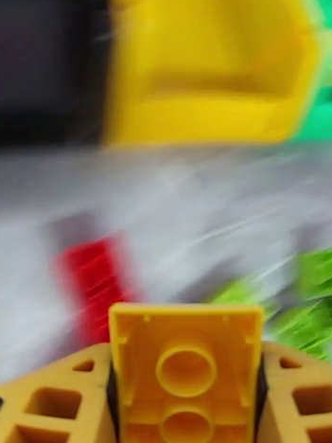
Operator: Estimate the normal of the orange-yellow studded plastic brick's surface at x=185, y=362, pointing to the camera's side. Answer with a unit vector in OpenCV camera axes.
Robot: (-0.07, -0.09, -0.99)
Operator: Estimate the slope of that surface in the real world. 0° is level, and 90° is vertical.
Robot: 26 degrees
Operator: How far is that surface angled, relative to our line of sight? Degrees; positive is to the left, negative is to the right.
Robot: 1
